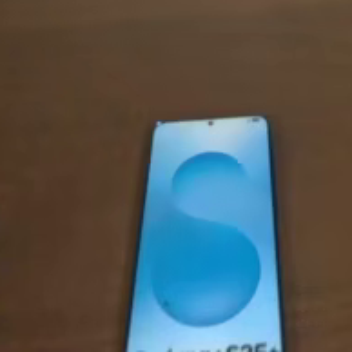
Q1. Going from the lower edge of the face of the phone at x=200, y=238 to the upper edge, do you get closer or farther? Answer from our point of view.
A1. Farther

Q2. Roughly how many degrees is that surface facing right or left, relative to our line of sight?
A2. 9° left

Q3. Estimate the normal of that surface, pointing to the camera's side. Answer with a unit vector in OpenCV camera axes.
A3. x=-0.16, y=-0.60, z=-0.79

